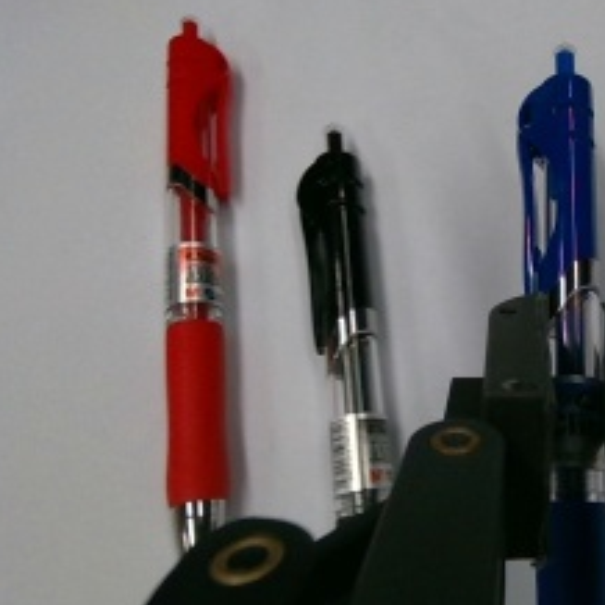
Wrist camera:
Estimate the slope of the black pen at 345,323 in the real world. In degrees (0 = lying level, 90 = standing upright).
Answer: 0 degrees.
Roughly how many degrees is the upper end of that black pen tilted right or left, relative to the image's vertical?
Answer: 7 degrees left.
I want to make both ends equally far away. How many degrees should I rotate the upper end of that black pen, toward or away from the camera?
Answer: Turn it 26 degrees toward the camera.
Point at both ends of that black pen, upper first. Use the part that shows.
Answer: 323,131 and 367,515
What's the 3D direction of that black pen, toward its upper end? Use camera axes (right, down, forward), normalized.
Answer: [-0.07, -0.90, 0.43]
